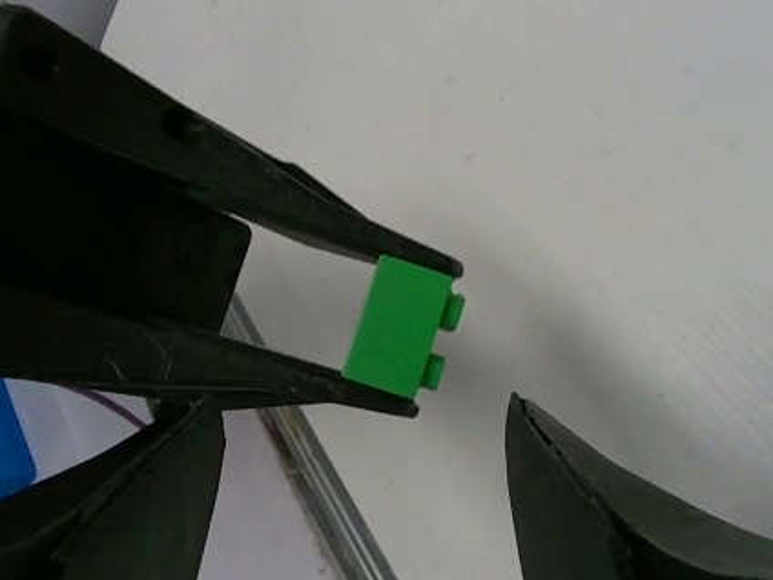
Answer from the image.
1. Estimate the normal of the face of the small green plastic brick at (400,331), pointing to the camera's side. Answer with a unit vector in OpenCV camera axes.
[0.03, -0.06, -1.00]
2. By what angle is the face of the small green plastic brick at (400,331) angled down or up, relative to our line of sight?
0°
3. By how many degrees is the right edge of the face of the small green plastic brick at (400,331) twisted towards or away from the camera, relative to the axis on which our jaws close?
away by 2°
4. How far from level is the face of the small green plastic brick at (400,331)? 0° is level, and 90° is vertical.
45°
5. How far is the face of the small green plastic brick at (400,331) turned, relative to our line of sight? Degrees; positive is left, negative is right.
-3
